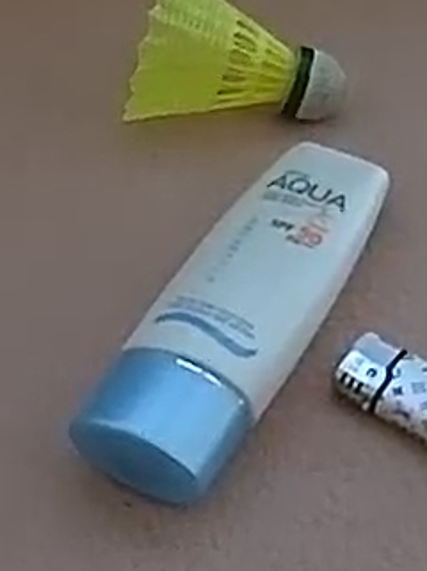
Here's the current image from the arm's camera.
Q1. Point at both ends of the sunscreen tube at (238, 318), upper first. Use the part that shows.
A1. (353, 149) and (123, 487)

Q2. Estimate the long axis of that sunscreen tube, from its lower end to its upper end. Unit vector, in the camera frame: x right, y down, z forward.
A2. x=0.47, y=-0.65, z=0.60

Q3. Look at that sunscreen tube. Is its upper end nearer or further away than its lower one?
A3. Further away.

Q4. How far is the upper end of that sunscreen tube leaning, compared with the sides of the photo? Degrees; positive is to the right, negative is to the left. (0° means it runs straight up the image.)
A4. 34

